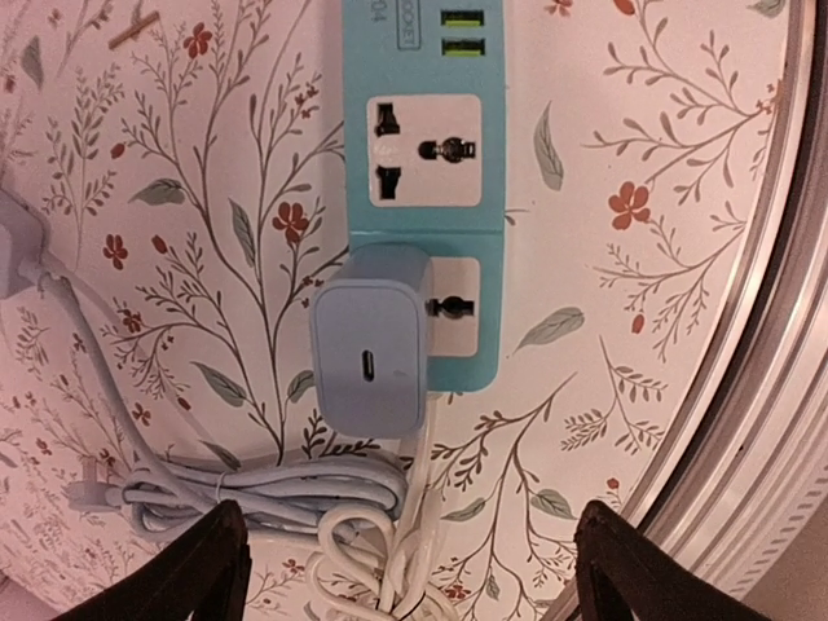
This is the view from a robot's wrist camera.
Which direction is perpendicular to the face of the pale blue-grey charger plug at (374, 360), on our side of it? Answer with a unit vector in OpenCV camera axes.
(-0.08, 0.35, -0.93)

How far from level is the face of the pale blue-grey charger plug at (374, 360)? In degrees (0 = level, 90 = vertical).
1°

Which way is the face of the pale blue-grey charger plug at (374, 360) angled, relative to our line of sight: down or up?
down

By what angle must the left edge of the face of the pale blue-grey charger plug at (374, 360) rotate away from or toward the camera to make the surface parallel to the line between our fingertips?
turn it 5° toward the camera

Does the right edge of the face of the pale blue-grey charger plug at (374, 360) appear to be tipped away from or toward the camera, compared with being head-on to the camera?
toward the camera

